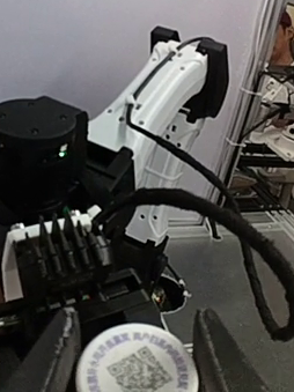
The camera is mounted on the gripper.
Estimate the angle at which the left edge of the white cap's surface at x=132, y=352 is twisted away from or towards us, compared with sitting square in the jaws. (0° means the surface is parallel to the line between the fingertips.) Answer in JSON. {"direction": "towards", "degrees": 4}
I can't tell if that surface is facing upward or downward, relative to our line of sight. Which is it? Up
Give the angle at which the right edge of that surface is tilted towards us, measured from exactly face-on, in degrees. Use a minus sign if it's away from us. -4
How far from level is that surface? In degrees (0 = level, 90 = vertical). 25 degrees
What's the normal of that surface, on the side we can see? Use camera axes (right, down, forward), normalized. x=0.09, y=-0.56, z=-0.82
